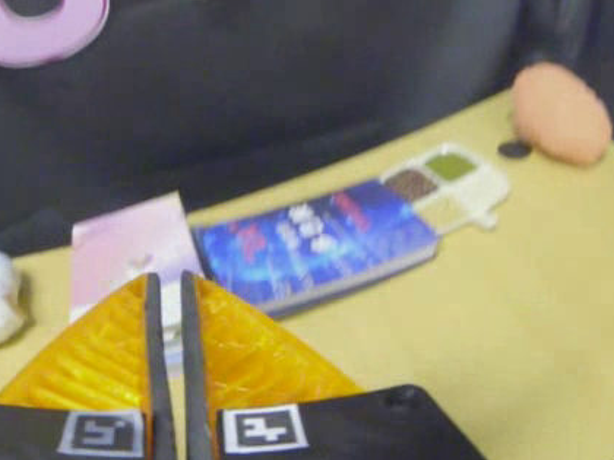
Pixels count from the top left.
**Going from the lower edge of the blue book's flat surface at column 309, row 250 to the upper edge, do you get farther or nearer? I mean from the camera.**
farther

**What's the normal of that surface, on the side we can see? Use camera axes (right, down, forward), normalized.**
[-0.01, -0.74, -0.67]

